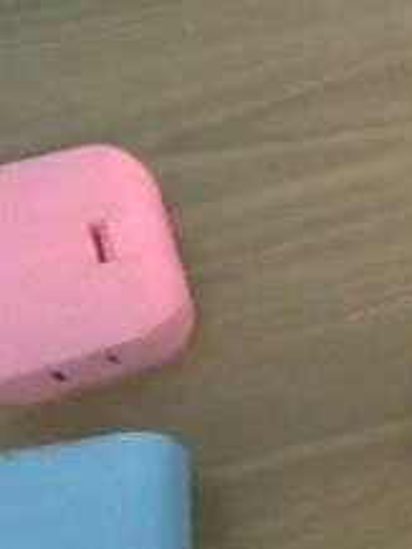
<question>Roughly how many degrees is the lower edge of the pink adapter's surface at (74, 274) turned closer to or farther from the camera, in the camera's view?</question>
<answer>closer by 31 degrees</answer>
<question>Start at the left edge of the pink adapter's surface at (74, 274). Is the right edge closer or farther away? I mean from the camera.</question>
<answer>closer</answer>
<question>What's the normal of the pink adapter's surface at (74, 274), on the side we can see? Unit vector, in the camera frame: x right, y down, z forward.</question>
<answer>(-0.24, -0.49, -0.84)</answer>
